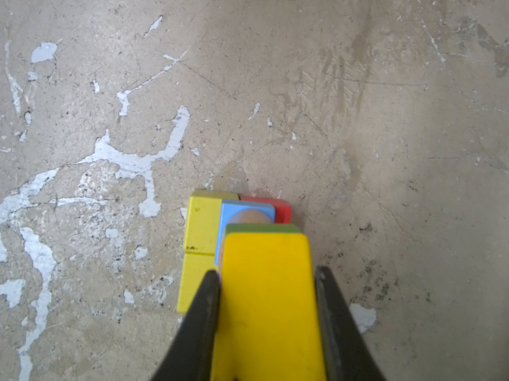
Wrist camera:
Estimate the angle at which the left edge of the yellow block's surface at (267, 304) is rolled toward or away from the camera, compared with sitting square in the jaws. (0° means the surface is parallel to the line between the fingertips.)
away by 1°
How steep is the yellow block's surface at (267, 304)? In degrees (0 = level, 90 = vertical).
38°
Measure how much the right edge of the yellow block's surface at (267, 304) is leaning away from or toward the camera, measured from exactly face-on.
0°
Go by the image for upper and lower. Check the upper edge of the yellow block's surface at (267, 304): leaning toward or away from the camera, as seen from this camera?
away
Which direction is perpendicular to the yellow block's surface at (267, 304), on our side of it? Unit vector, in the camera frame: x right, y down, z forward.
[-0.04, -0.50, -0.87]
